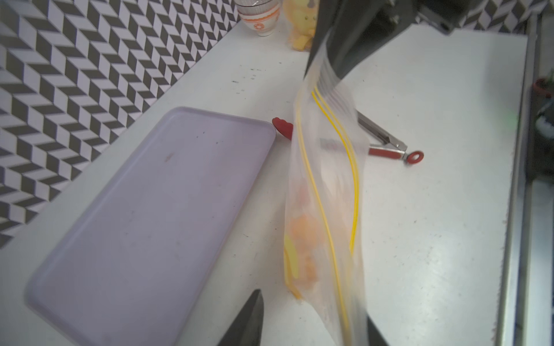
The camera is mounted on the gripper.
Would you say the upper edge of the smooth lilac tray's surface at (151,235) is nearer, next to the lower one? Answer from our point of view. no
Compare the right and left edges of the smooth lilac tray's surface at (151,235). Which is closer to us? the right edge
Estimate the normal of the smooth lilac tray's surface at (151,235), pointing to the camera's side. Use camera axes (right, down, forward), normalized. x=-0.20, y=-0.51, z=-0.83
